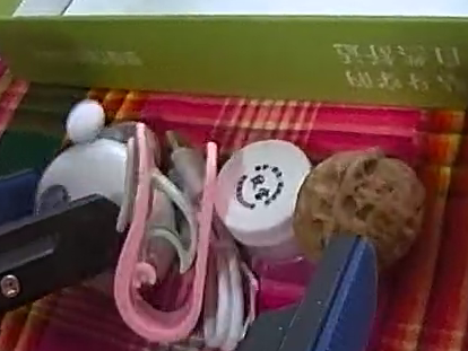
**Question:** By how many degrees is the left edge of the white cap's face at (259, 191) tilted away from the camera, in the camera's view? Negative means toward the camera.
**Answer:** 30

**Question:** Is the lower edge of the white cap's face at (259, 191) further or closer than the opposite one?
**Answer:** Closer

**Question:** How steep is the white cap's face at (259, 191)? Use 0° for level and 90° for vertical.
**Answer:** 4°

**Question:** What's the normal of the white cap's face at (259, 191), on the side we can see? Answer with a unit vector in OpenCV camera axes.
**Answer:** [-0.46, -0.50, -0.74]

